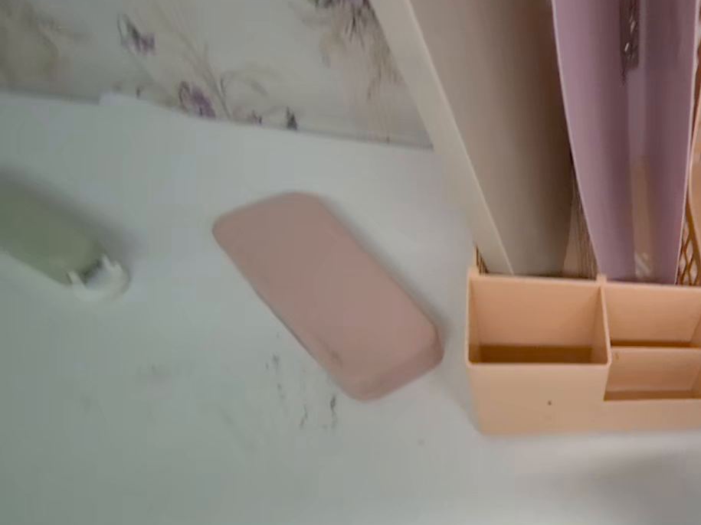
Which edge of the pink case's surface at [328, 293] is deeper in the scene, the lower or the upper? the upper edge
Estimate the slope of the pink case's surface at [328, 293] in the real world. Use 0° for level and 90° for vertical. 2°
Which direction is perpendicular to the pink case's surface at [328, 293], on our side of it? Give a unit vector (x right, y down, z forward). (-0.21, -0.64, -0.74)
